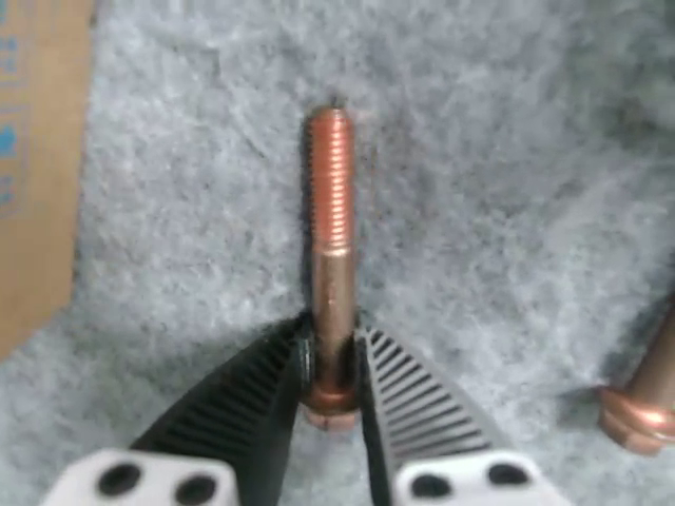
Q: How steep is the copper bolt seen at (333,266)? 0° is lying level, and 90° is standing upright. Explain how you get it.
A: Ends: lower (335,428); upper (331,108)
Axis, upper to lower (right, down, forward): [0.01, 0.93, 0.38]
Up: [-0.04, 0.43, -0.90]
Result: 3°
